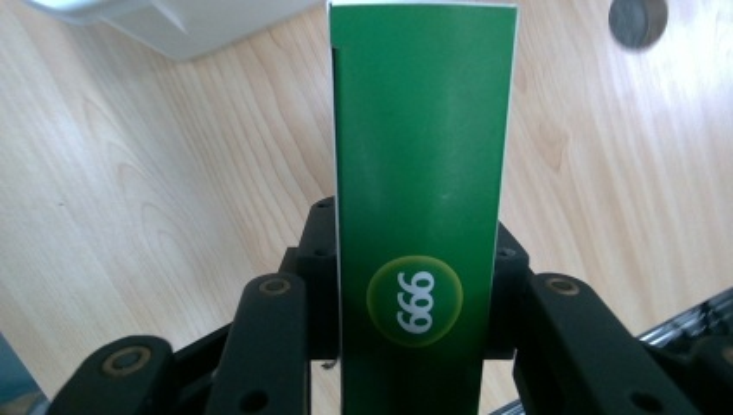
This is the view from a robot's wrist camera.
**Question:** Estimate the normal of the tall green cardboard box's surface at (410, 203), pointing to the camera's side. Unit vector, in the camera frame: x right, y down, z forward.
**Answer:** [0.00, 0.26, -0.96]

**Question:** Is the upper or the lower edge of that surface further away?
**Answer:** lower

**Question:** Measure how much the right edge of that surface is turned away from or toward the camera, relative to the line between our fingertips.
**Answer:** 0 deg

